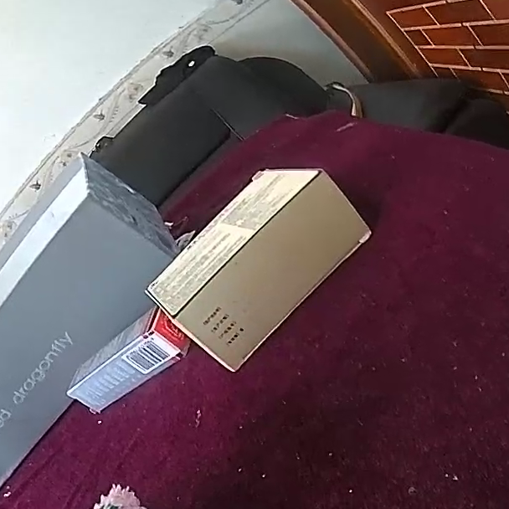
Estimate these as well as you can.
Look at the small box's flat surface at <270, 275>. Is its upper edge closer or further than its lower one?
Closer.
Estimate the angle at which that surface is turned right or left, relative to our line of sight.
20 deg right.
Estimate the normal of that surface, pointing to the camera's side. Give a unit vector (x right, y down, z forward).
(0.31, 0.10, -0.94)
